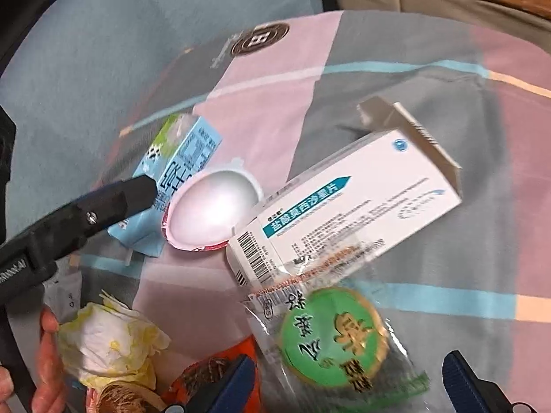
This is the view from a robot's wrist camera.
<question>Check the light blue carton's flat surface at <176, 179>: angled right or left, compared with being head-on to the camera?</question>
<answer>right</answer>
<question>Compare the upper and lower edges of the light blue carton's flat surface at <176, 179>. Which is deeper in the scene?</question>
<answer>lower</answer>
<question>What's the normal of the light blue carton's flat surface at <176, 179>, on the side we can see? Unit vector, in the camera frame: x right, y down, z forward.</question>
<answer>(0.79, 0.25, -0.56)</answer>
